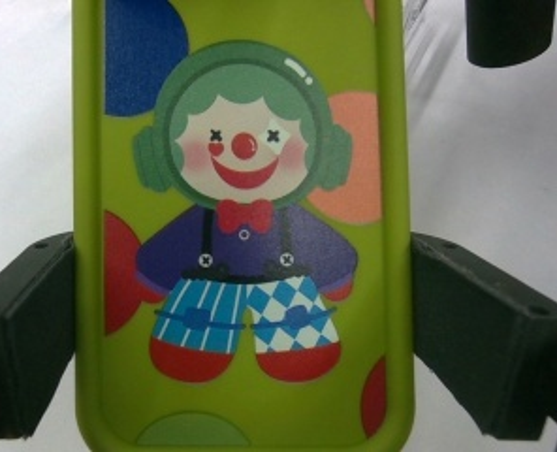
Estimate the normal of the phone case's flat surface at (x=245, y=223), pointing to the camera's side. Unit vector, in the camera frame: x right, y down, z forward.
[0.19, -0.04, -0.98]
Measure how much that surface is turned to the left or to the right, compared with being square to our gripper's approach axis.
to the right by 1°
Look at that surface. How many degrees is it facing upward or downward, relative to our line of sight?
upward by 3°
